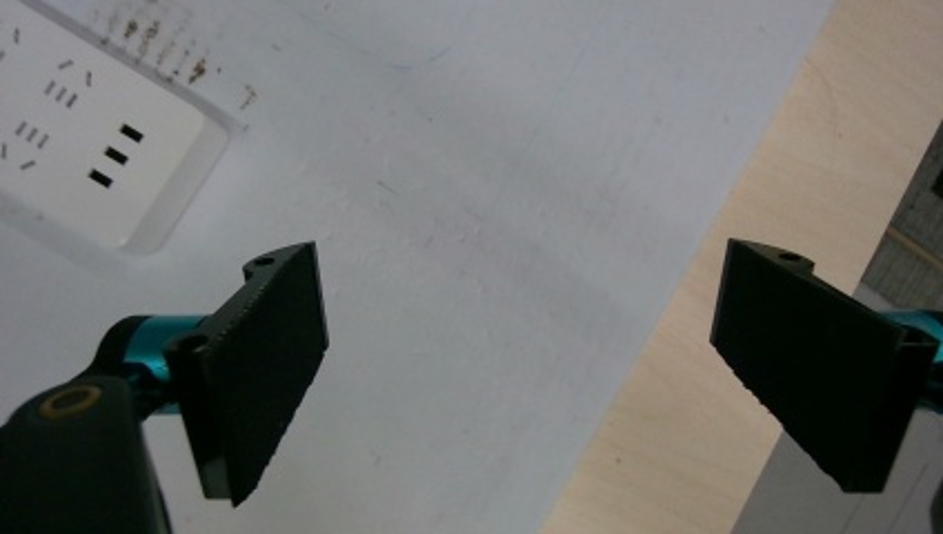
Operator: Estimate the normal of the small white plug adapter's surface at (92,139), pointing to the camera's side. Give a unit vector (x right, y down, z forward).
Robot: [0.07, -0.05, -1.00]
